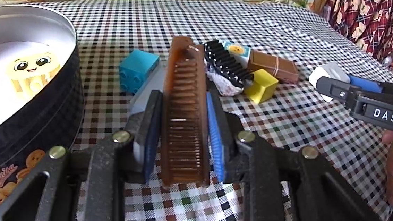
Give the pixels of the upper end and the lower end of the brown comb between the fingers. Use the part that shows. (x=185, y=36) and (x=184, y=186)
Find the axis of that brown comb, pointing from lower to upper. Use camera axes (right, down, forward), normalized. x=-0.02, y=-0.93, z=0.37
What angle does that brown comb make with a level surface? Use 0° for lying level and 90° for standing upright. 21°.
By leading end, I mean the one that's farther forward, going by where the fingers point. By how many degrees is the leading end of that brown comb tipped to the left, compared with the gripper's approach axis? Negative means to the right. -1
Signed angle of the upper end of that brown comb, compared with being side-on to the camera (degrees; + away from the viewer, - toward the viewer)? 25
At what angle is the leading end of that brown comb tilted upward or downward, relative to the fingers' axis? Up by 35°.
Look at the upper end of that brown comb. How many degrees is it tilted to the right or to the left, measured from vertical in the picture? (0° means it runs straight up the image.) 0°.
